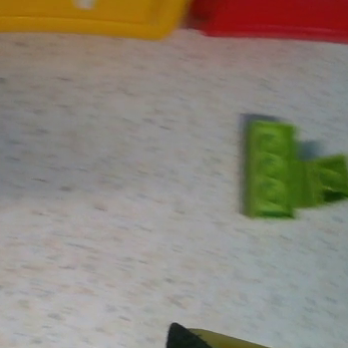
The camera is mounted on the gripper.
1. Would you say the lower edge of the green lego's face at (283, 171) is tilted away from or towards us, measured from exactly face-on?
towards
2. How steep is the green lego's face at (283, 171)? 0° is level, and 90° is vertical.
9 degrees
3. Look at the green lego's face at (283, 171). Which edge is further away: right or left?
right
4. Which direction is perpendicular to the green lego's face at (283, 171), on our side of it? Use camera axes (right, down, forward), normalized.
x=0.40, y=-0.13, z=-0.91
